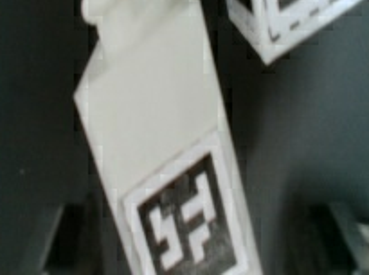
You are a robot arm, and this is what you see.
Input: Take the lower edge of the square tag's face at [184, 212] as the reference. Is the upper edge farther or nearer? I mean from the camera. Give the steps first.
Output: Normal (right, down, forward): x=0.11, y=0.39, z=-0.91
Result: nearer
